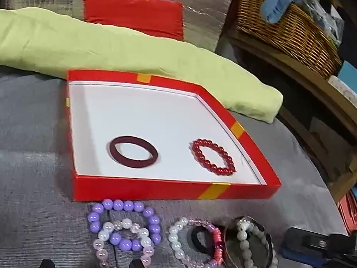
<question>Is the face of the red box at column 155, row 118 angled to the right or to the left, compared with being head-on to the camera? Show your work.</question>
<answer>Normal (right, down, forward): (0.36, -0.80, -0.48)
Result: to the right</answer>
